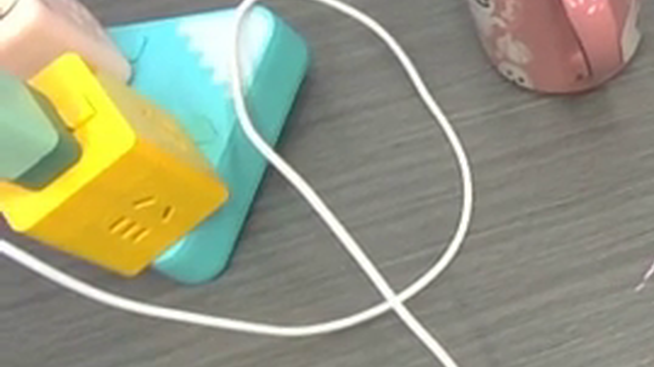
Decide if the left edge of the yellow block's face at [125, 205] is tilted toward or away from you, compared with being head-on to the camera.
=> toward
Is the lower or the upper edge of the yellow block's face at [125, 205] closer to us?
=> upper
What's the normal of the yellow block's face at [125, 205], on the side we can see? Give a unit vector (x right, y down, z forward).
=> x=0.46, y=0.63, z=-0.63
